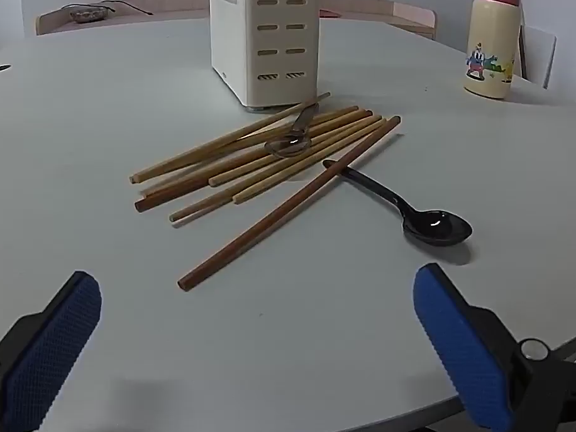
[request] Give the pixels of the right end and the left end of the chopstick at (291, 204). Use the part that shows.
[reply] (399, 115) and (181, 289)
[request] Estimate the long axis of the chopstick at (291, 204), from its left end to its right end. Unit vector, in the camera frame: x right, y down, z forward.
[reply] [0.58, -0.48, 0.66]
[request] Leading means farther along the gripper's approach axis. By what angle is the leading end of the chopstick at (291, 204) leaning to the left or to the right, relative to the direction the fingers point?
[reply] 41° right
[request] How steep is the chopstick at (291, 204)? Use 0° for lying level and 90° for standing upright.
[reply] 3°
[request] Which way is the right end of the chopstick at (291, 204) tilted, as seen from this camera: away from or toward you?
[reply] Away
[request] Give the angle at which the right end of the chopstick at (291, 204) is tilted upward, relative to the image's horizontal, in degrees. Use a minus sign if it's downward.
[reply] 38
